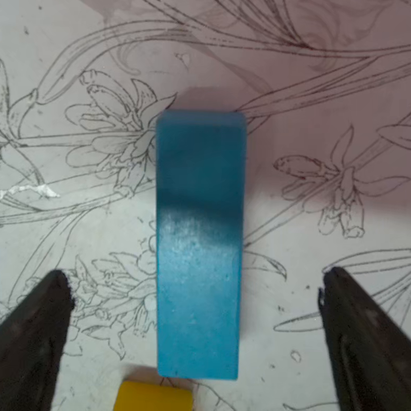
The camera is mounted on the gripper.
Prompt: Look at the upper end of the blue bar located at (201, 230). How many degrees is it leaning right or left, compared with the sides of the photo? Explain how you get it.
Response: Ends: upper (205, 111); lower (195, 378)
Result: 2° right

